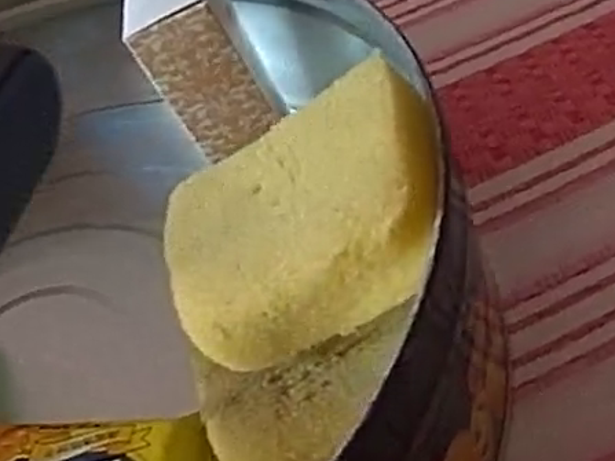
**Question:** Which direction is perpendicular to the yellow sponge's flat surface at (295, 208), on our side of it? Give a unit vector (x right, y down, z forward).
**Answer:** x=-0.64, y=-0.43, z=-0.63

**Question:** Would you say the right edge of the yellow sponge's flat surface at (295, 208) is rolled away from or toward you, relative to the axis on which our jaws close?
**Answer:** Toward

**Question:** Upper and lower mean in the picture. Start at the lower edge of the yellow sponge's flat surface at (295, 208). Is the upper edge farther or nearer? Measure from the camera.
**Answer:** Farther

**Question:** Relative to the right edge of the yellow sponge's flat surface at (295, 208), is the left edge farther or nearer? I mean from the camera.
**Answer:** Farther

